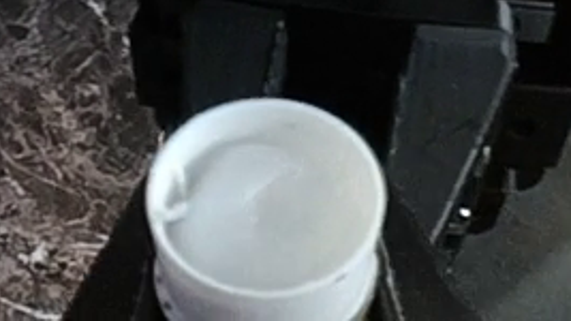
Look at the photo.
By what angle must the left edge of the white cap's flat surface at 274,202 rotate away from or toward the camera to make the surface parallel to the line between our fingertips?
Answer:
Turn it 1° away from the camera
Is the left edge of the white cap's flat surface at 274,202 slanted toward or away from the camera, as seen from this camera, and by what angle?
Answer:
1° toward
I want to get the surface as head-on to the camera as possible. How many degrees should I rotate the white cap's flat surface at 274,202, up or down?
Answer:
Turn it 15° down
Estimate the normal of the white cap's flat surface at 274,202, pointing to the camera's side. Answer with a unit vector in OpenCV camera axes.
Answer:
(0.03, -0.31, -0.95)
